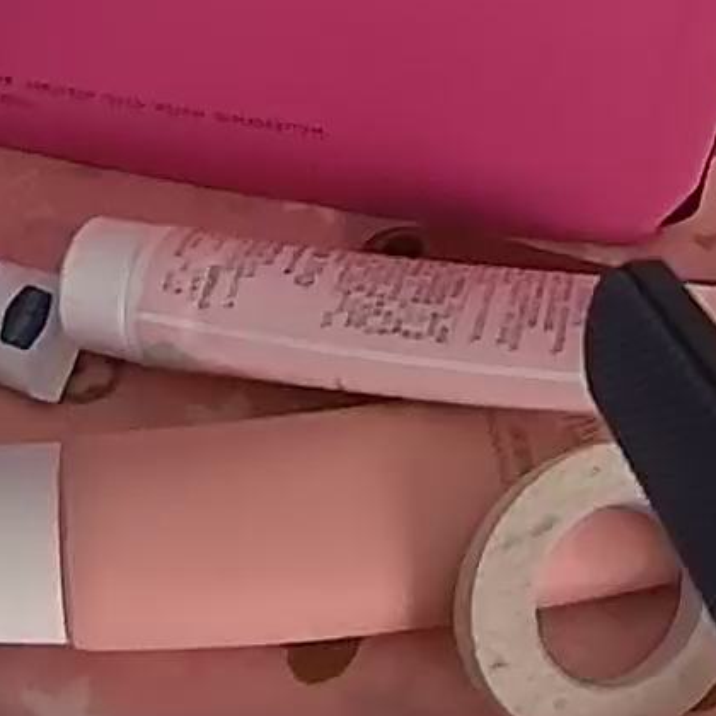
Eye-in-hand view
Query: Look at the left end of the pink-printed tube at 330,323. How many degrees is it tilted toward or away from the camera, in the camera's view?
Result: away by 17°
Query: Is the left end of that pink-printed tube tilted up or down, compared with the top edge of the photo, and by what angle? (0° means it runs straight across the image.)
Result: up by 10°
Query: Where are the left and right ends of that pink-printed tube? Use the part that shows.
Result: 59,269 and 603,362
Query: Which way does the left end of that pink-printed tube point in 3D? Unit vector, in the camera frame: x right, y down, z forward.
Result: [-0.95, -0.18, 0.23]
